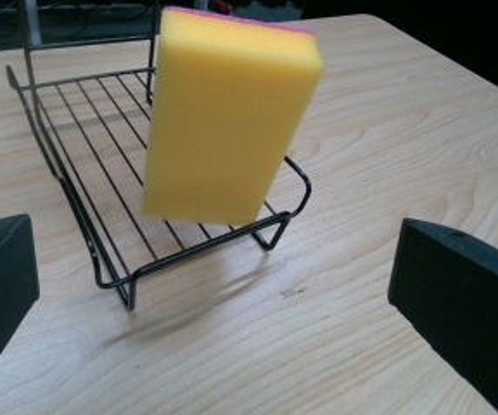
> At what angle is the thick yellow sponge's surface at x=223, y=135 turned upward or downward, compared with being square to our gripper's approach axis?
30° down
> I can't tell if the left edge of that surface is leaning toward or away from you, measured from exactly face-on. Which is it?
Toward
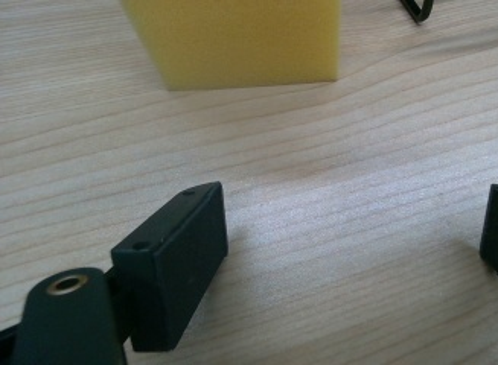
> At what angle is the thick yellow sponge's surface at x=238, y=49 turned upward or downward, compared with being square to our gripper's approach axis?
43° down
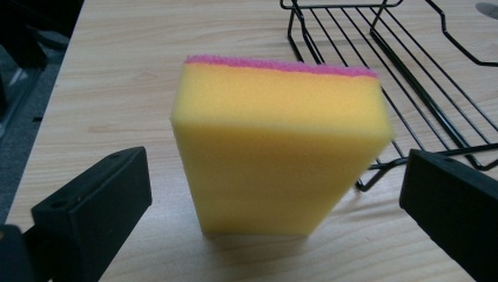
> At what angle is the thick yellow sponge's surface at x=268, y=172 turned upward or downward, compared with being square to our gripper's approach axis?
36° down
